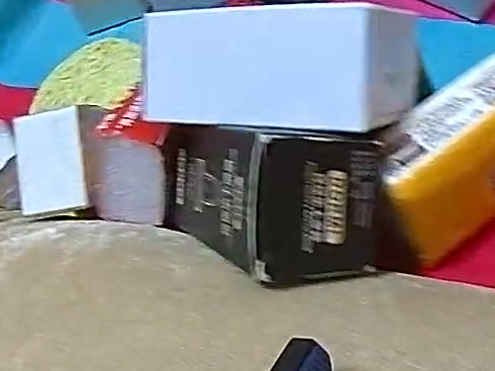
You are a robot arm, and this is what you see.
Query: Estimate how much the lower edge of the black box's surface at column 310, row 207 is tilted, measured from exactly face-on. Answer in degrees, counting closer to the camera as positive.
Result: -8
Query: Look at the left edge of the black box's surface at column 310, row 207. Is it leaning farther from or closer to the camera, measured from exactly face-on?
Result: closer to the camera
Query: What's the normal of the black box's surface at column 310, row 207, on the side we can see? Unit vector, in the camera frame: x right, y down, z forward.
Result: [0.34, 0.10, -0.94]
